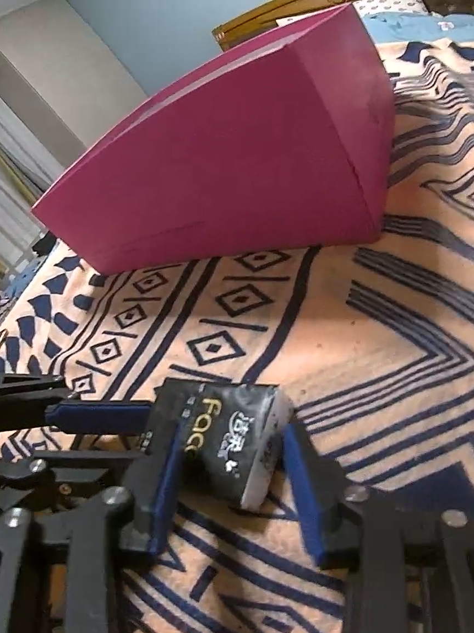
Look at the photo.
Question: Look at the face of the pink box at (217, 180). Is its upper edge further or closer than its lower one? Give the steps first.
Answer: Normal (right, down, forward): x=-0.37, y=0.82, z=-0.43
Result: Closer.

